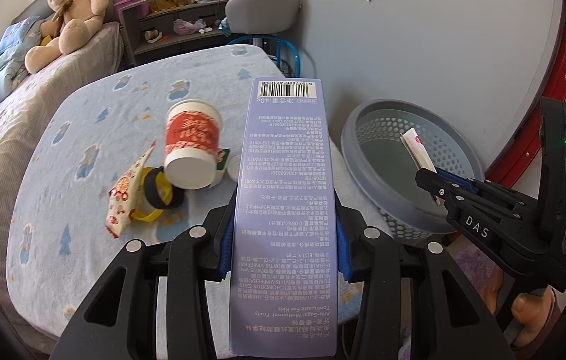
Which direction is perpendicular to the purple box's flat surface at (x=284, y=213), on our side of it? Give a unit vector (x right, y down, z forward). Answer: x=0.02, y=-0.39, z=-0.92
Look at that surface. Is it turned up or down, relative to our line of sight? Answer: up
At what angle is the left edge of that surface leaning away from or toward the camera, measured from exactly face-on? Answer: toward by 2°
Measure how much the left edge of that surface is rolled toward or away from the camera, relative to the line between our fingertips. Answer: toward by 1°
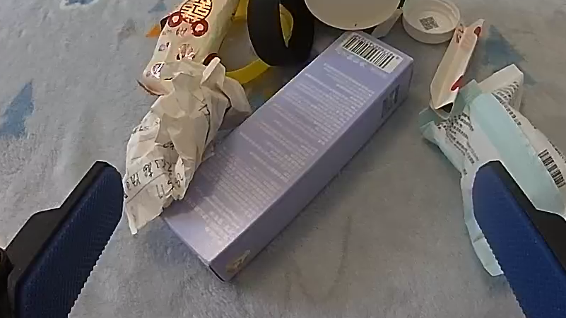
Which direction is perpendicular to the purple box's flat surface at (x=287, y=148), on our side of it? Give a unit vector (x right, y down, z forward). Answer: x=-0.11, y=-0.49, z=-0.86
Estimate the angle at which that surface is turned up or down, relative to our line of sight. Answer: up by 31°
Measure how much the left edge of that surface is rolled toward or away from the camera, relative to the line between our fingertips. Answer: away by 5°
